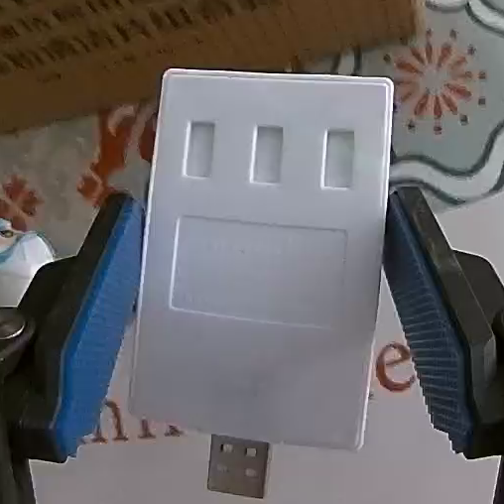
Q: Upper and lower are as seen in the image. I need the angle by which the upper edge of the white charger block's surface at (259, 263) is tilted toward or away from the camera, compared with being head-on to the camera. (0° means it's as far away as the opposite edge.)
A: 3 degrees toward the camera
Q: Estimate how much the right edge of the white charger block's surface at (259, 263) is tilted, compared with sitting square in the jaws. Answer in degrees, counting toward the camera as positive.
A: 8
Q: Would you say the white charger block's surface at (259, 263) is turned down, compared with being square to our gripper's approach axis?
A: no
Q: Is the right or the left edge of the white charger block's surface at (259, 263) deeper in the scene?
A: the left edge
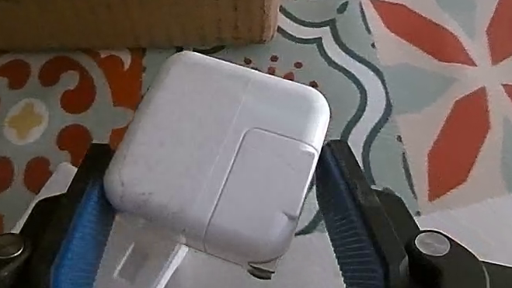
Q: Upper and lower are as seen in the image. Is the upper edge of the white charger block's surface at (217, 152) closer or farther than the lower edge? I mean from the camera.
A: farther
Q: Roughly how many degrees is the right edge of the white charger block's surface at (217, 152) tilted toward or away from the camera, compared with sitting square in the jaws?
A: 1 degree toward the camera
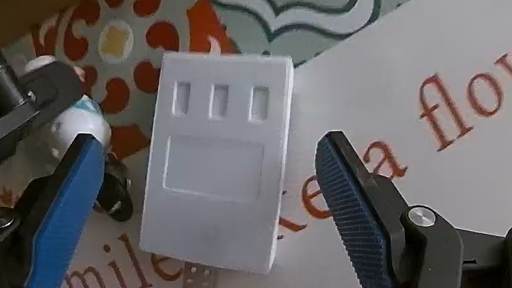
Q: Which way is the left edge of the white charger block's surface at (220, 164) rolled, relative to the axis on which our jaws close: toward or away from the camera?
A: away from the camera
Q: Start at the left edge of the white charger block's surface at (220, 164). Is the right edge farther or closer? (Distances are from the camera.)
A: closer
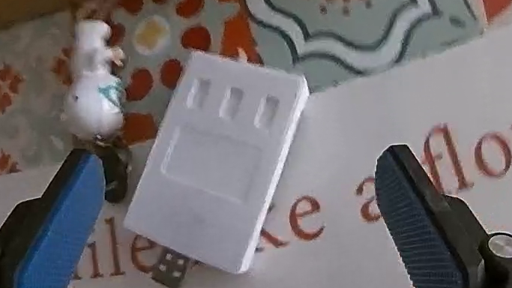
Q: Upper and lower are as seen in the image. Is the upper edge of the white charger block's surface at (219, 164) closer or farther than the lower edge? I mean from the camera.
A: farther
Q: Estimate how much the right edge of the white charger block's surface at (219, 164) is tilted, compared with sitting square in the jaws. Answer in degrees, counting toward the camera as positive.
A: 15
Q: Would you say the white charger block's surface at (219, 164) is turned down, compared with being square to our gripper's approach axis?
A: no
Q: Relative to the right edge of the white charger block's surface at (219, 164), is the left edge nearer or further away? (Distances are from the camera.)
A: further away
